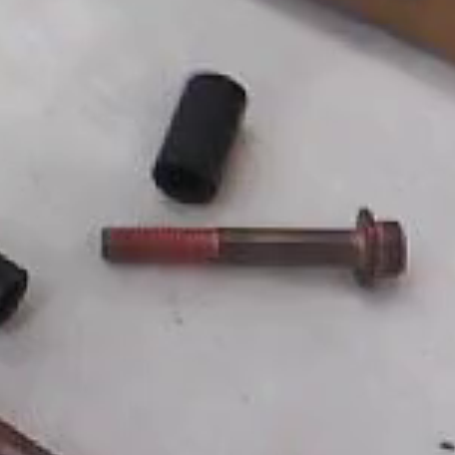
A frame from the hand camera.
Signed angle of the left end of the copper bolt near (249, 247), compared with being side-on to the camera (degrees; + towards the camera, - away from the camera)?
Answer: 7
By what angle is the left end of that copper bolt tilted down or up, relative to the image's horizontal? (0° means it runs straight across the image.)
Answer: 1 deg up.
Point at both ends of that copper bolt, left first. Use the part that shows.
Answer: (103, 243) and (406, 250)
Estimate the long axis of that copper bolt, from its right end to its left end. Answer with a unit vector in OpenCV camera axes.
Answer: (-0.99, 0.00, -0.11)
